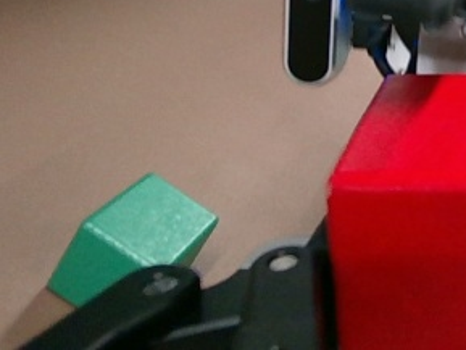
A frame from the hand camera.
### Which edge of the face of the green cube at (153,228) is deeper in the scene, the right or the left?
right

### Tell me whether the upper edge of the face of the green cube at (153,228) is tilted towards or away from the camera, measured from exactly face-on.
away

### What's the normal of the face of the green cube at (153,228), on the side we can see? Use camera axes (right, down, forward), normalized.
[0.37, -0.66, -0.65]

